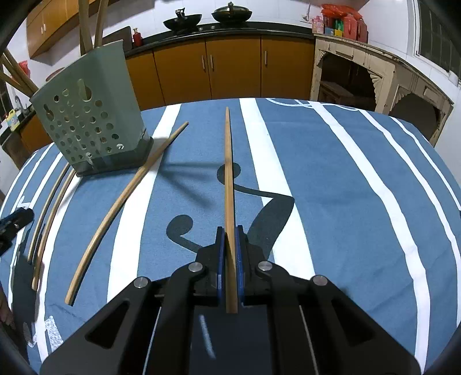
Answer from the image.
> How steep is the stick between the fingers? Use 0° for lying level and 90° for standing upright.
4 degrees
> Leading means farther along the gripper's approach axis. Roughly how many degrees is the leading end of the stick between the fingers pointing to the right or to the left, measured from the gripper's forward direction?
Left by 1 degree
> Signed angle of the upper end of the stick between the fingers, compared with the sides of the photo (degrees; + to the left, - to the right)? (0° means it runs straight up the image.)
1
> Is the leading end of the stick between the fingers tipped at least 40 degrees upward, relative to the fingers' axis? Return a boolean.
False
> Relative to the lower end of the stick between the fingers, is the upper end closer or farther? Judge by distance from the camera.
Farther
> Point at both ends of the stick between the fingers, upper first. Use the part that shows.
(227,107) and (232,313)
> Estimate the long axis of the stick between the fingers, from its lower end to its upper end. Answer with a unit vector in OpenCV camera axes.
[-0.02, -0.73, 0.69]
